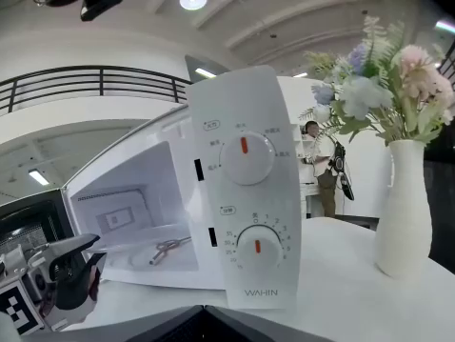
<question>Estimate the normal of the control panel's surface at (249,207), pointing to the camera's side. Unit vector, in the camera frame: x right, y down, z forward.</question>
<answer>[-0.16, -0.07, -0.99]</answer>
